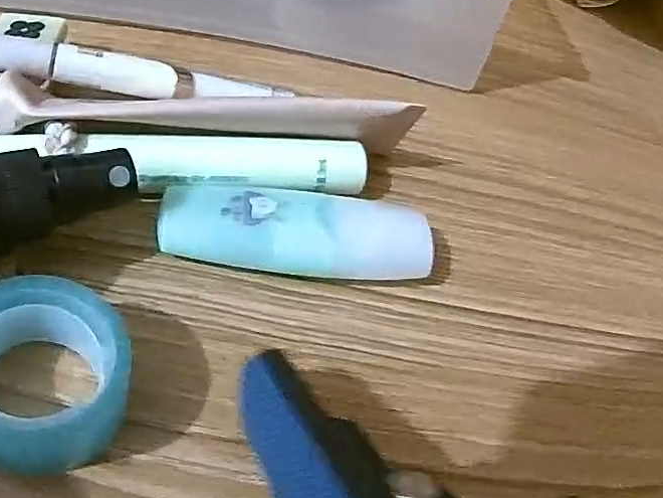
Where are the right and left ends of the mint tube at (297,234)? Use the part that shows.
(437,254) and (156,215)
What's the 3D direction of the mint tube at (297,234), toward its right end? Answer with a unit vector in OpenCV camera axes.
[0.96, 0.13, 0.24]
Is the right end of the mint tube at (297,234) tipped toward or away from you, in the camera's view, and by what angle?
11° away from me
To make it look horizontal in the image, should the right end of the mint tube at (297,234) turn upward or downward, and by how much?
turn it 8° upward
